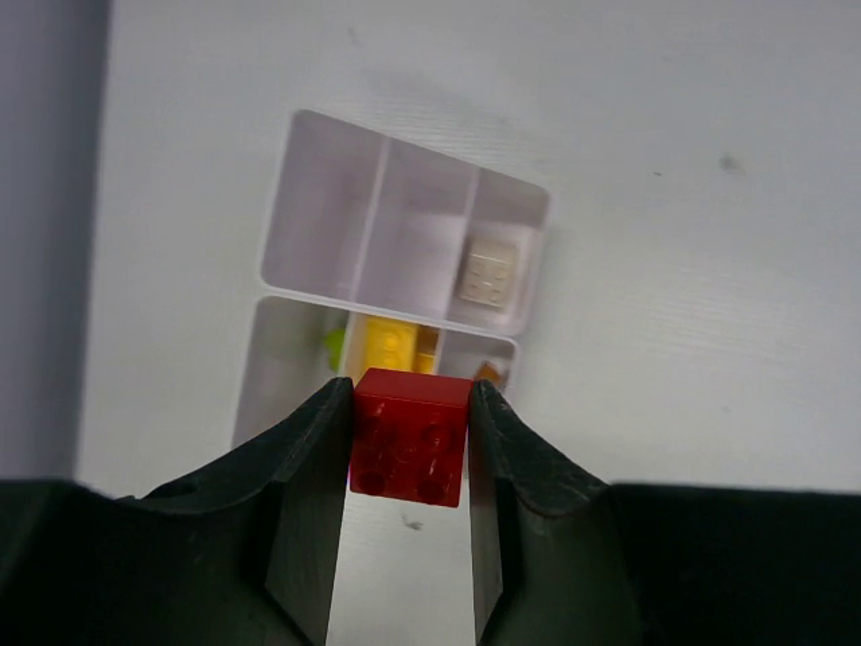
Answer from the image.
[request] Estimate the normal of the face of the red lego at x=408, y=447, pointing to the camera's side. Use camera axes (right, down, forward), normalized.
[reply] (-0.11, 0.22, -0.97)
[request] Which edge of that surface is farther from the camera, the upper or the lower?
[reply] Lower
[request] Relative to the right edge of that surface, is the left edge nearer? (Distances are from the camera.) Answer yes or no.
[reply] No
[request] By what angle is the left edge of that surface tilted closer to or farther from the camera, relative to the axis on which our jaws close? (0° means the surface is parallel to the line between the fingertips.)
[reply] 6 deg farther
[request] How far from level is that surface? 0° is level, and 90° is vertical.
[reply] 11 deg
